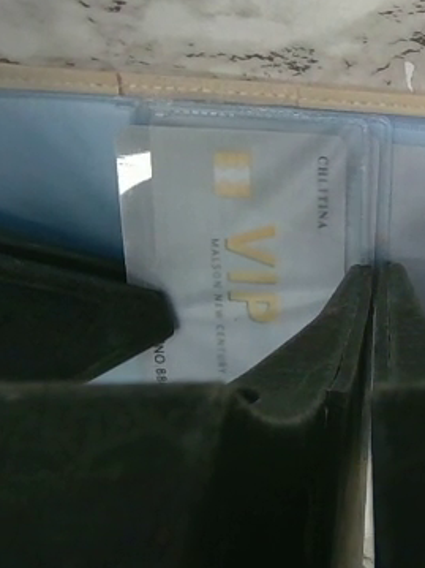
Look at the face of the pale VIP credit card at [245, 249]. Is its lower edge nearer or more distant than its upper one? More distant
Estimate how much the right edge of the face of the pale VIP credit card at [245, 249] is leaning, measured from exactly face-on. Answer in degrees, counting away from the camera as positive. -19
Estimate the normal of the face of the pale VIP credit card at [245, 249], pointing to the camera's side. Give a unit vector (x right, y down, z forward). x=-0.34, y=0.41, z=-0.85
